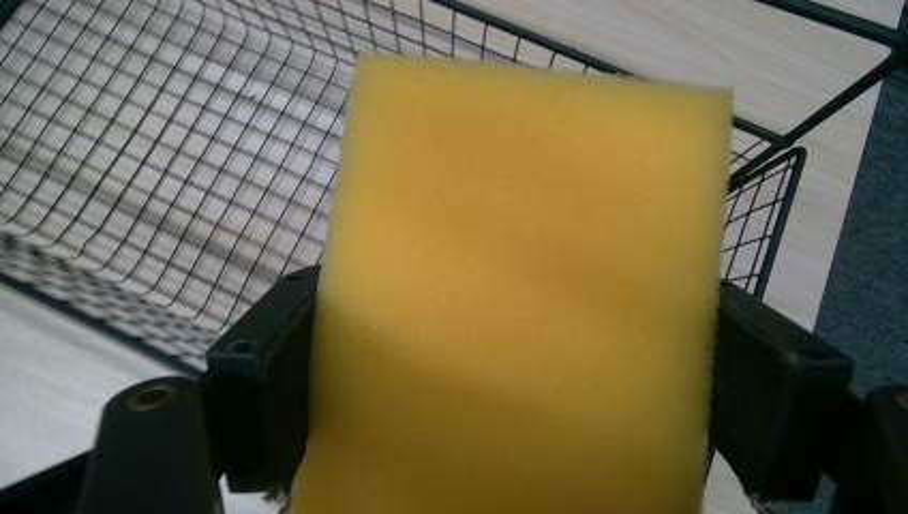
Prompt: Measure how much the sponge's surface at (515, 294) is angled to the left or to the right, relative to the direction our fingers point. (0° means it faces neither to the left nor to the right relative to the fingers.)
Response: 4 deg left

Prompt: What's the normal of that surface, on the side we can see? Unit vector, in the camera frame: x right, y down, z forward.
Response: (-0.05, -0.06, -1.00)

